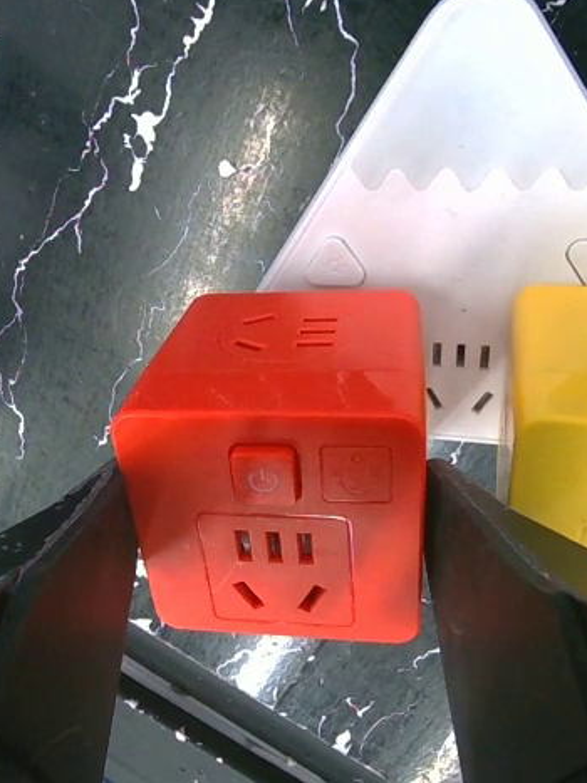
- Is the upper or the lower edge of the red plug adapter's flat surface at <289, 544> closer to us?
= the upper edge
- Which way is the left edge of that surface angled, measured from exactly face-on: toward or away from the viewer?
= away from the viewer
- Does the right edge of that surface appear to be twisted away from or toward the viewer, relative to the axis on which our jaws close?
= toward the viewer
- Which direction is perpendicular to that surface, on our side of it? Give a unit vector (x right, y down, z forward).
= x=-0.13, y=0.43, z=-0.89
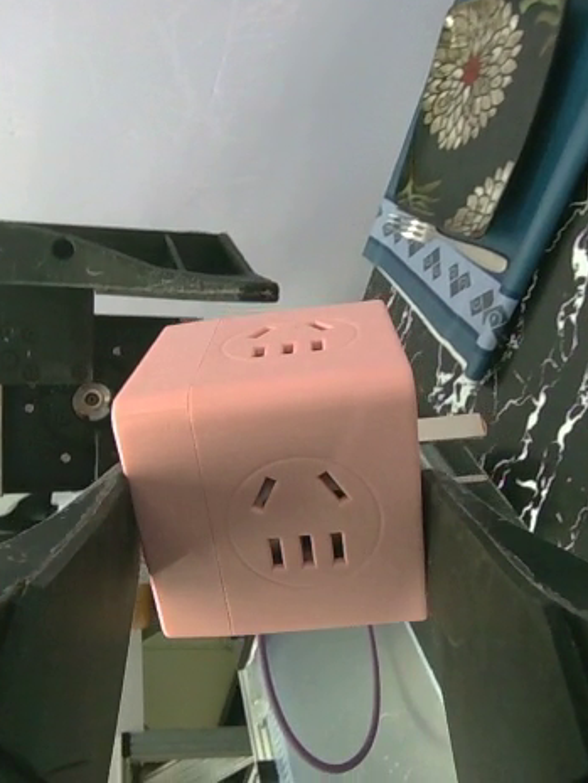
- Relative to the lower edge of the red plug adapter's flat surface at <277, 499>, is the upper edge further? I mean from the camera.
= no
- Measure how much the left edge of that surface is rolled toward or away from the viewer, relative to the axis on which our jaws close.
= 2° away from the viewer
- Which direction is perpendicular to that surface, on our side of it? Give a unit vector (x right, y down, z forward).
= x=-0.03, y=0.33, z=-0.94
